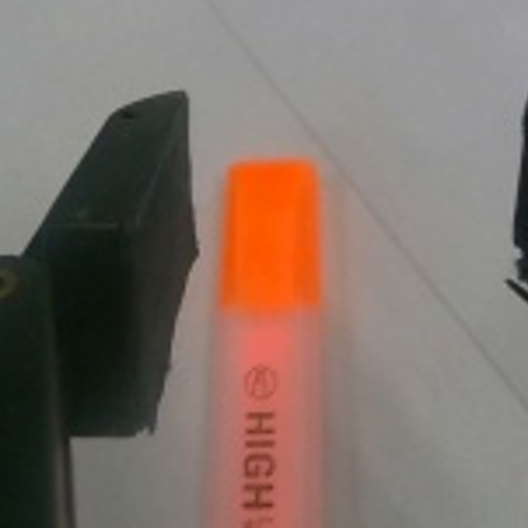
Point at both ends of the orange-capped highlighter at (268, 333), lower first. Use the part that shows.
(257, 527) and (277, 161)

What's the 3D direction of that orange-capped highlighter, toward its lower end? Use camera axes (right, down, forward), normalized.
(-0.06, 0.93, -0.37)

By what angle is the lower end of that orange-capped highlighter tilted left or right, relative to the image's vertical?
Left by 3°

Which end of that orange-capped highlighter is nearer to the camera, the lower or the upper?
The lower end

